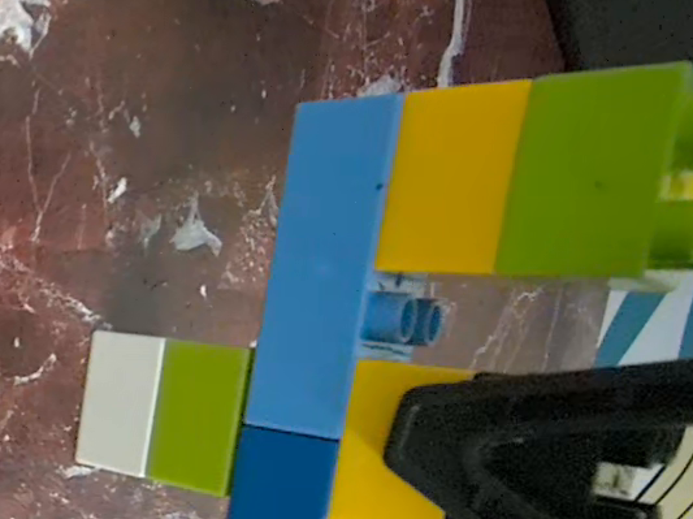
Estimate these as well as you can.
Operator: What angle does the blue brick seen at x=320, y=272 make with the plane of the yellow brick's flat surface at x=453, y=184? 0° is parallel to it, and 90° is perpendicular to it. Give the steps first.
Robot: Ends: lower x=292, y=437; upper x=349, y=96
Axis, upper to lower (right, down, forward): [-0.11, 0.99, -0.10]
Other normal: [-0.01, -0.04, -1.00]
Result: 4 deg
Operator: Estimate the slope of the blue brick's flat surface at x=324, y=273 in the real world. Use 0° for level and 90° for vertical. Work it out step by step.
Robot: Normal (right, down, forward): [-0.10, -0.11, -0.99]
Up: [0.93, 0.08, -0.36]
Result: 76 deg
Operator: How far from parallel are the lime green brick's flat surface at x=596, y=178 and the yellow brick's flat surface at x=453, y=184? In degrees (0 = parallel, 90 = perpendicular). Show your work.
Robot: Normal (right, down, forward): [-0.11, -0.05, -0.99]
Other normal: [-0.01, -0.04, -1.00]
Result: 6 deg
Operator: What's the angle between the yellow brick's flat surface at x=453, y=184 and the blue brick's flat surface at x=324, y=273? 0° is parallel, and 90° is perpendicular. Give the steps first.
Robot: Normal (right, down, forward): [-0.01, -0.04, -1.00]
Other normal: [-0.10, -0.11, -0.99]
Result: 7 deg
